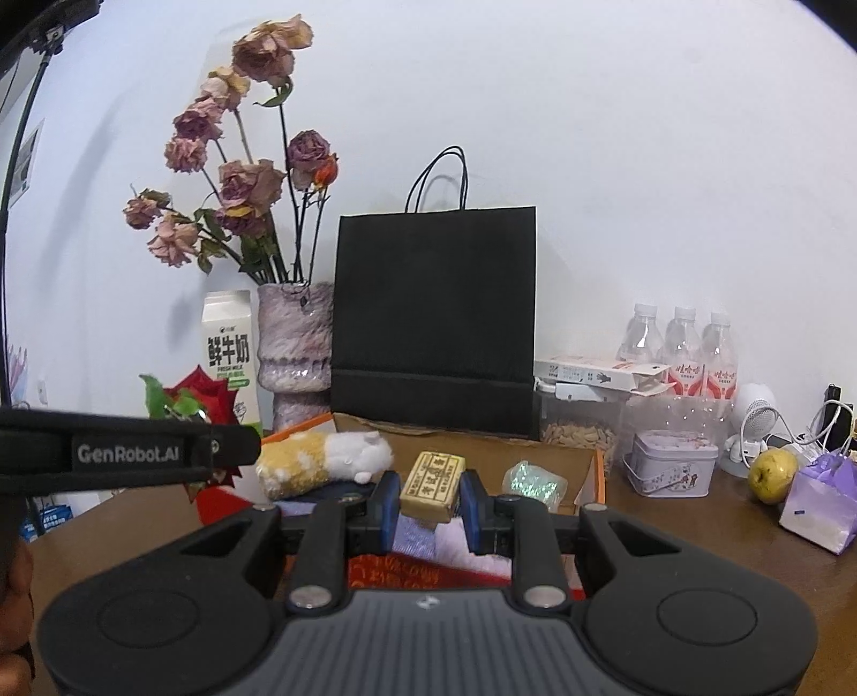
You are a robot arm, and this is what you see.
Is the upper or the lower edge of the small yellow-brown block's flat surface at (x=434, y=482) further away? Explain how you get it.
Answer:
Normal (right, down, forward): x=-0.02, y=-0.93, z=-0.36
Result: Upper
